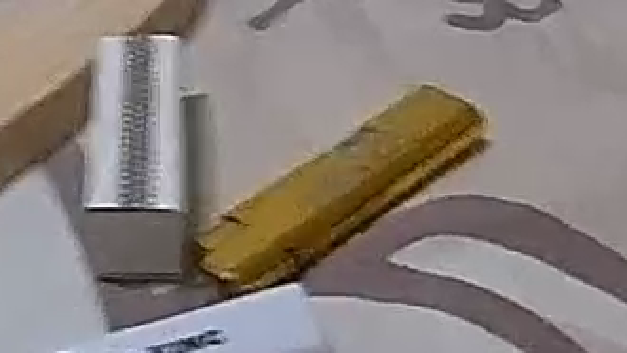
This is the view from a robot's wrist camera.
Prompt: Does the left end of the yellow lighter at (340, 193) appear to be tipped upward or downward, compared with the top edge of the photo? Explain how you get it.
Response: Ends: left (201, 281); right (477, 103)
Result: down

